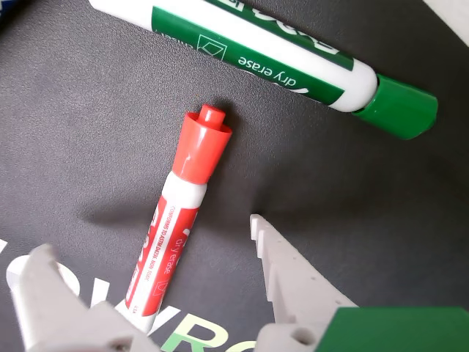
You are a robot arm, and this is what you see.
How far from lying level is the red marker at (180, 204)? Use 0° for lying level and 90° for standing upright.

1°

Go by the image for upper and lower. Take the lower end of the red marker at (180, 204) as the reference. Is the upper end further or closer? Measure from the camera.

closer

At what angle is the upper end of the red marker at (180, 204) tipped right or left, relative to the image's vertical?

right by 20°

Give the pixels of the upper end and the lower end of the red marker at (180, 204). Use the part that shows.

(216, 108) and (133, 330)

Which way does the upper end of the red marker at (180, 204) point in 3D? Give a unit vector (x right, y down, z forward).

x=0.40, y=-0.88, z=-0.28

